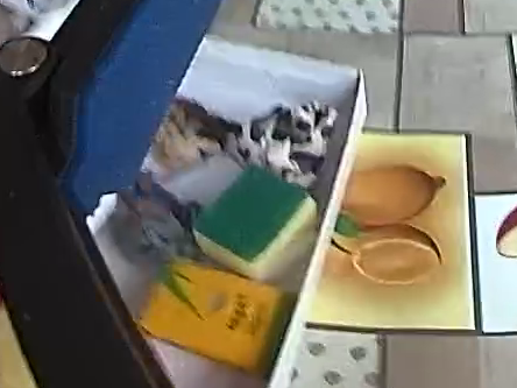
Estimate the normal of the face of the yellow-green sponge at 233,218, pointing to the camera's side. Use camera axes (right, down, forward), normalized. x=-0.14, y=-0.51, z=-0.85
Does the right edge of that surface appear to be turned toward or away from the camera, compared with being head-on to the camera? Toward the camera.
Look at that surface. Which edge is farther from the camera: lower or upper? The upper edge.
